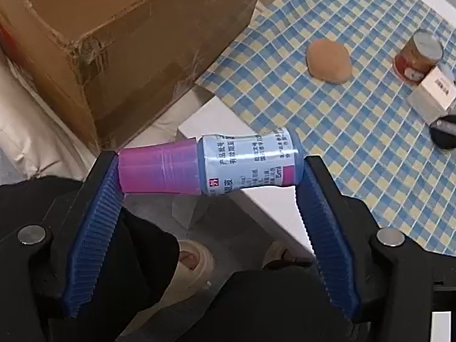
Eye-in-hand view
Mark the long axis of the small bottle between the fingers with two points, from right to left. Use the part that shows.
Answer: (304, 156) and (118, 173)
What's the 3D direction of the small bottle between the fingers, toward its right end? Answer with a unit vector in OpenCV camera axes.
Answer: [1.00, -0.10, -0.02]
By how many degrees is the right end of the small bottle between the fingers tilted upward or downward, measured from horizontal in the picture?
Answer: 5° upward
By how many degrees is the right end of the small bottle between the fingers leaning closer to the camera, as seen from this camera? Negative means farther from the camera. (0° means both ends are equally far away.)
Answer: 4
